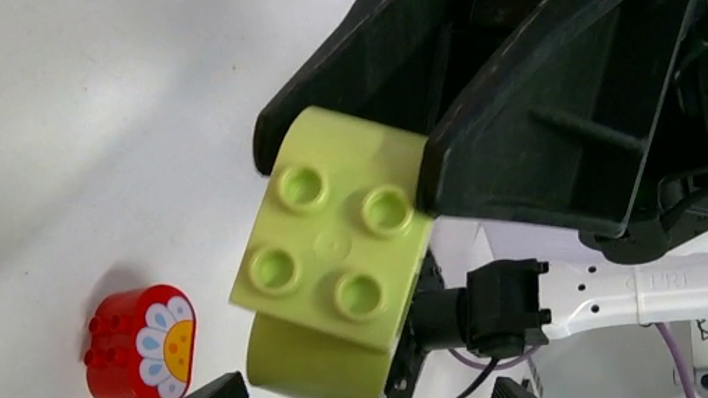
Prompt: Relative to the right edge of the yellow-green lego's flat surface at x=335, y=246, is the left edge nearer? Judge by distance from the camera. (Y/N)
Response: N

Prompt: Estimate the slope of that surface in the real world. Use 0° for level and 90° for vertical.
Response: 68 degrees

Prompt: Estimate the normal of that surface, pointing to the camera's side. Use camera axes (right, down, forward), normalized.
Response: x=-0.15, y=-0.21, z=-0.97

